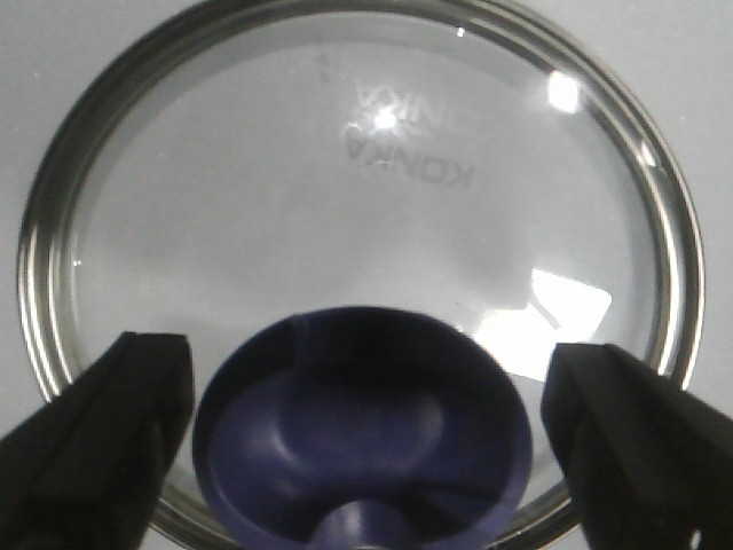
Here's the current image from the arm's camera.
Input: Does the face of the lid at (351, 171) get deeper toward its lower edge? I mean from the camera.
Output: Yes
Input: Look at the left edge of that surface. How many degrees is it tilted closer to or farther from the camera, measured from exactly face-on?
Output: Farther by 1°
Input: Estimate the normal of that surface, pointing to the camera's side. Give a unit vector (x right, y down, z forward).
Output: (0.01, 0.32, -0.95)
